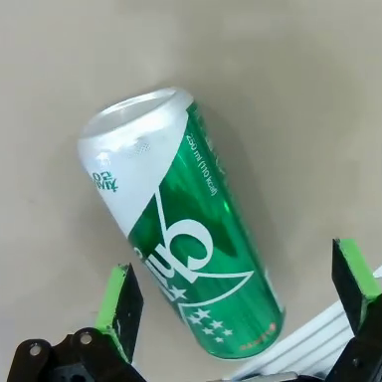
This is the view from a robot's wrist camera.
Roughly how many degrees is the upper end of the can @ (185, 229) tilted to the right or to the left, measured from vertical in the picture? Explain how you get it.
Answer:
Ends: upper (123, 100); lower (255, 356)
Result: 27 degrees to the left
